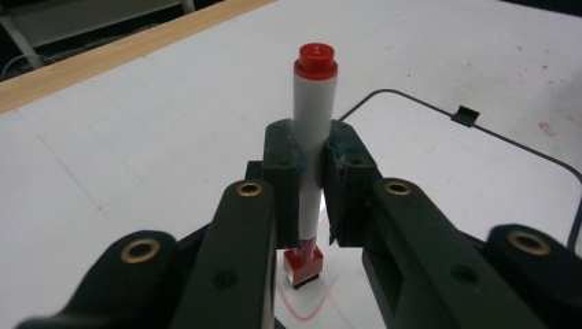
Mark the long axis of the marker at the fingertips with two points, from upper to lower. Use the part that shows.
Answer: (315, 43) and (305, 288)
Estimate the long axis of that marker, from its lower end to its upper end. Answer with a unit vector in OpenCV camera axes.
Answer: (0.00, -0.86, -0.51)
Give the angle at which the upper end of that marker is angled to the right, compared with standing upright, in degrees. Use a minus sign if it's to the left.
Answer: -1
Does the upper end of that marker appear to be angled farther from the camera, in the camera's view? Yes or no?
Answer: No.
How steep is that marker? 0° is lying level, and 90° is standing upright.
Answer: 73 degrees.
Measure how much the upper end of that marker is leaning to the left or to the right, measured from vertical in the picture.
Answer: 2 degrees to the right.
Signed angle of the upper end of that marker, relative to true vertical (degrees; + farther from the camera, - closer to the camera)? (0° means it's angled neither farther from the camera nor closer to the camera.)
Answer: 17
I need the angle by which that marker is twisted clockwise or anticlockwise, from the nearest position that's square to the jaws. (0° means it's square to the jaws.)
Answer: 0 degrees.
